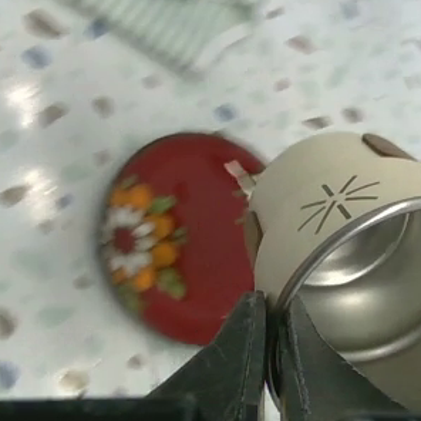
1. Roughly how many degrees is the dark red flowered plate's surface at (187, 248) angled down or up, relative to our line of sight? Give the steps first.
Normal (right, down, forward): [0.44, -0.21, -0.87]
Result: up by 10 deg
